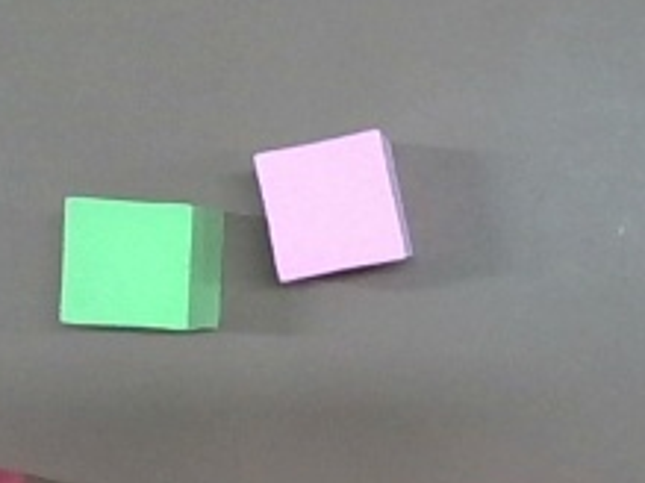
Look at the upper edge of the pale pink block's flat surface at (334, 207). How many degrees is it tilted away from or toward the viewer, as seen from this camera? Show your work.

Normal (right, down, forward): [-0.18, -0.03, -0.98]
Result: 3 degrees away

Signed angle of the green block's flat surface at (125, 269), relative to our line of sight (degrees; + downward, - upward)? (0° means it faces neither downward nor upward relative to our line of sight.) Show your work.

Normal (right, down, forward): [-0.15, 0.01, -0.99]
Result: 2

